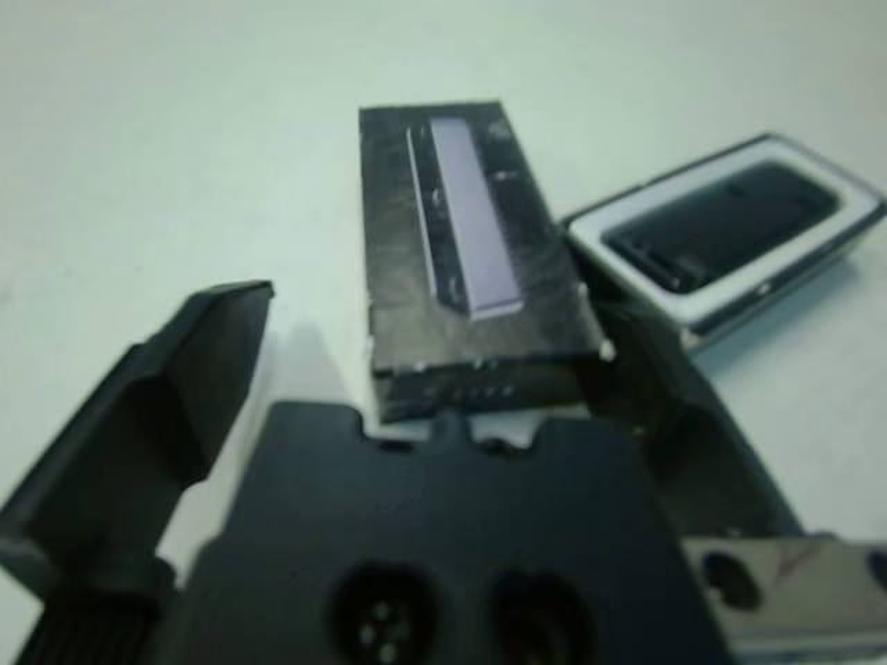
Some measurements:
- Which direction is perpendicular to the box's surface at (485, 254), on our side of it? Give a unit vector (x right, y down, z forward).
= [0.06, -0.54, -0.84]
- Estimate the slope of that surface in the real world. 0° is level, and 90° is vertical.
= 1°
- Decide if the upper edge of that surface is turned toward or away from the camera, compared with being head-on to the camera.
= away from the camera
